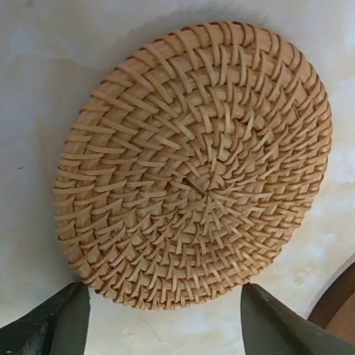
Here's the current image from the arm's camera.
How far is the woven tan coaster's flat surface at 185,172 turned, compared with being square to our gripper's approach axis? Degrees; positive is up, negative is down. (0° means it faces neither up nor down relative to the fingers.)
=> 18
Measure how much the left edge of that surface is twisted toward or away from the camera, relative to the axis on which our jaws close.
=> toward by 19°
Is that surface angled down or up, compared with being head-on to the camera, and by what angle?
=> down by 24°
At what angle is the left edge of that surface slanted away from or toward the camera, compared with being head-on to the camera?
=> toward by 23°
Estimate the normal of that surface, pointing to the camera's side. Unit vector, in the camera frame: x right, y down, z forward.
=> (0.35, 0.38, -0.85)
